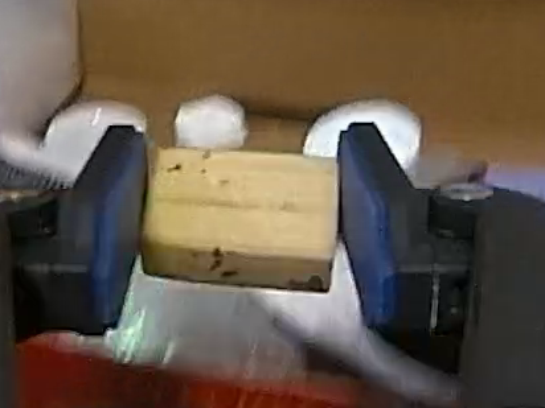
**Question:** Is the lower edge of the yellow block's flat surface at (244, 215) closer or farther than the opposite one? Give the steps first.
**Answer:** Normal (right, down, forward): [0.03, -0.63, -0.78]
Result: closer

